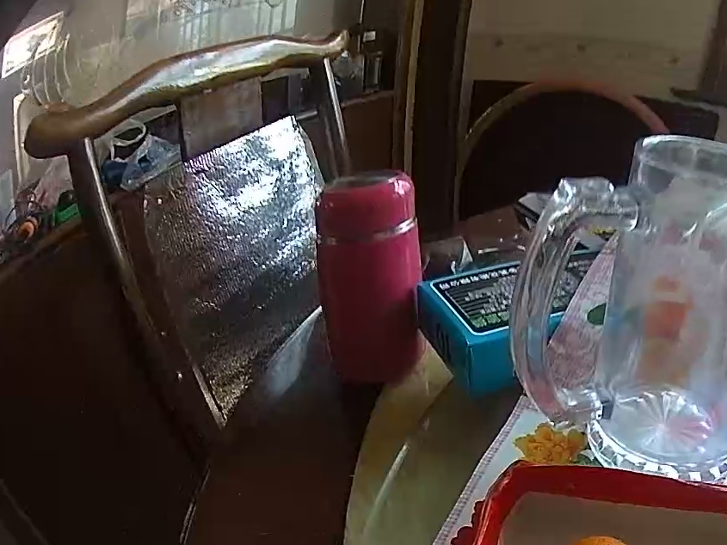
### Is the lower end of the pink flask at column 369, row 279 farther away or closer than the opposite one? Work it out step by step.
Ends: lower column 378, row 385; upper column 368, row 172
Axis, upper to lower (right, down, forward): (0.10, 0.95, 0.28)
Result: Farther away.

